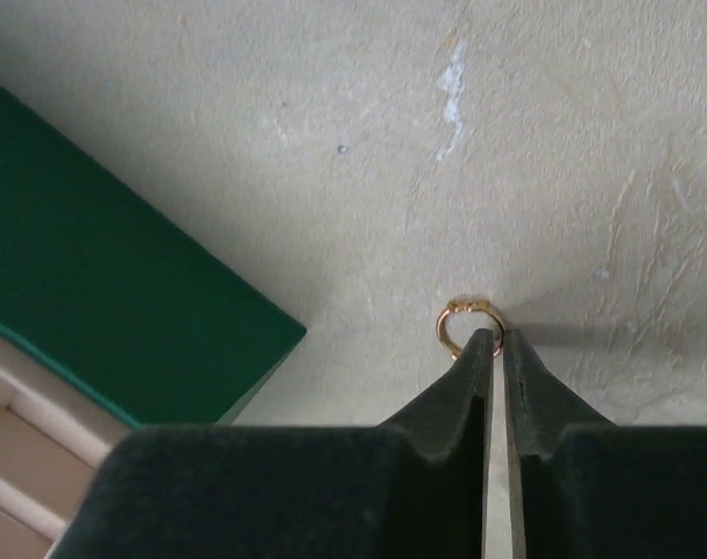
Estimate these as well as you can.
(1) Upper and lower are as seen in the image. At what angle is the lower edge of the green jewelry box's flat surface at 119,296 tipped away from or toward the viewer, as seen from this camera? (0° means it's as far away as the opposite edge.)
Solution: 40 degrees toward
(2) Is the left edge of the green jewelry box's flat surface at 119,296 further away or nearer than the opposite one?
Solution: nearer
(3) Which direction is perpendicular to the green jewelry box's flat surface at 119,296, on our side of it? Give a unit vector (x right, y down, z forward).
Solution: (0.53, -0.64, -0.56)
